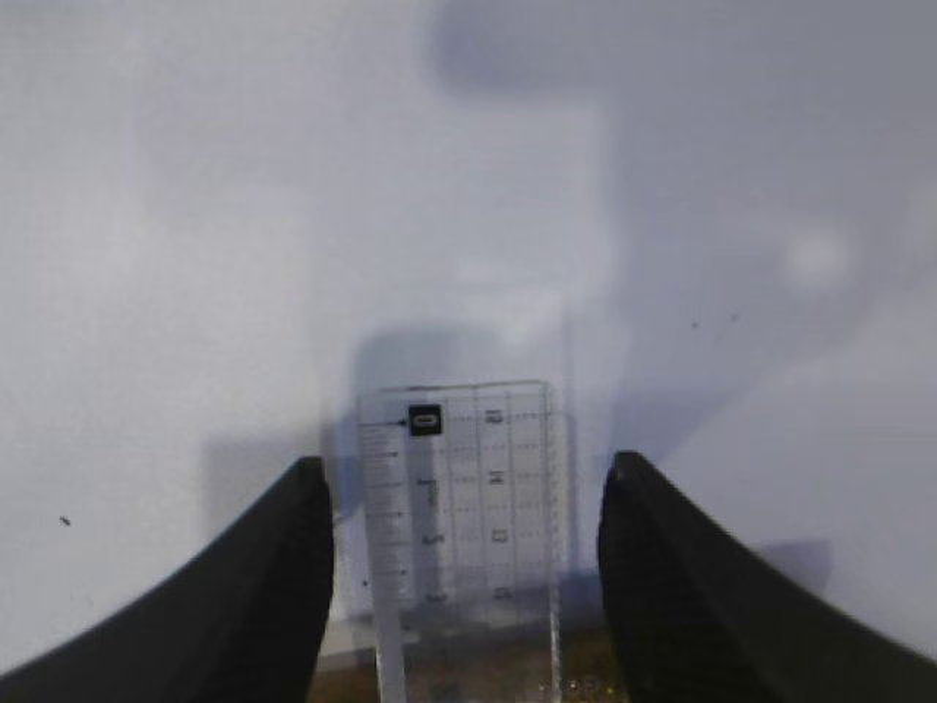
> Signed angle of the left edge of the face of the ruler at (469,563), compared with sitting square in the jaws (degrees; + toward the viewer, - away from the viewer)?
5
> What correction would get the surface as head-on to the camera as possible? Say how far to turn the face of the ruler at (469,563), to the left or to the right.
Turn it 8° left.
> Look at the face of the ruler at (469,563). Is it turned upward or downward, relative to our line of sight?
Down.
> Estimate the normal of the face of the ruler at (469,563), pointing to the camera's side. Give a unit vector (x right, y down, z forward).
[0.11, 0.25, -0.96]
